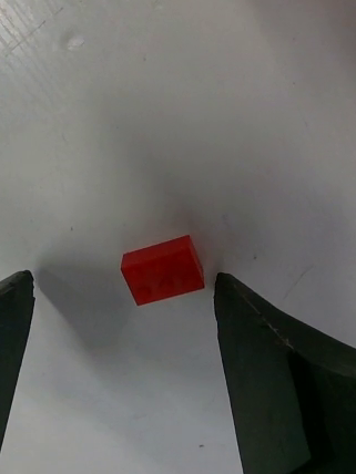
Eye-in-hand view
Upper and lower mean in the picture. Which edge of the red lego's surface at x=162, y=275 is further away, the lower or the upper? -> lower
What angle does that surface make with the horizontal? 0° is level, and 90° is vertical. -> 7°
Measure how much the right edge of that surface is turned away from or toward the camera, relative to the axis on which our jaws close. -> toward by 3°
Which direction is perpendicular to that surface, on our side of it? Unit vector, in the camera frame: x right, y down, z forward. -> [0.02, 0.35, -0.94]
